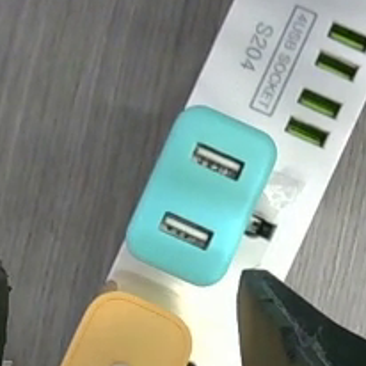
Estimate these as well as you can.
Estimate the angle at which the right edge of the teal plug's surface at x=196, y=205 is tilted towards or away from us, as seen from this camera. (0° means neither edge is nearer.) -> Away by 1 degree.
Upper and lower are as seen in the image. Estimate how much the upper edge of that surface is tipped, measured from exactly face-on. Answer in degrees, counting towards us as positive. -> 1
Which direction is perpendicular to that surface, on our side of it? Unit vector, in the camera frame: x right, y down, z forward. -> (-0.01, -0.01, -1.00)
